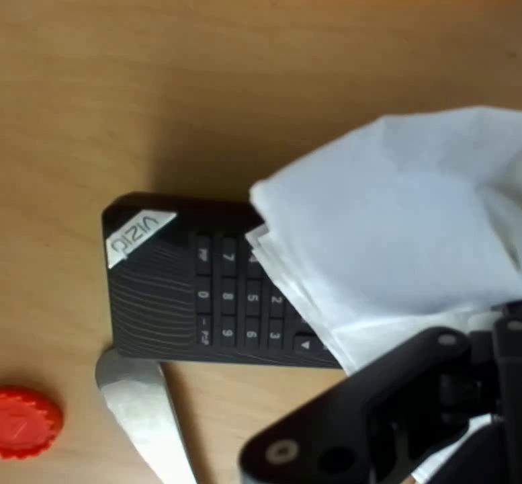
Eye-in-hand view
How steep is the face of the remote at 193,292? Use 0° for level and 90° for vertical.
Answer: 6°
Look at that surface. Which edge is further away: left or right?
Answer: Left
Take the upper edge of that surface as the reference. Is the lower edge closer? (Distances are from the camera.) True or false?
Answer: False
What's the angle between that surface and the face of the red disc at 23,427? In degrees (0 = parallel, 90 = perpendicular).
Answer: 5°
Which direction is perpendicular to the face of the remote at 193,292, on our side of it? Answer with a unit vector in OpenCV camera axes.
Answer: (-0.14, 0.31, -0.94)
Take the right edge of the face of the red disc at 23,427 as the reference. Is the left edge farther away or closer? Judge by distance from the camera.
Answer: Farther away
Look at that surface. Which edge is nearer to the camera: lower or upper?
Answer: Upper
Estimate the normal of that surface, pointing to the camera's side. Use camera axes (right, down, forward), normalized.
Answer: (-0.18, 0.38, -0.91)
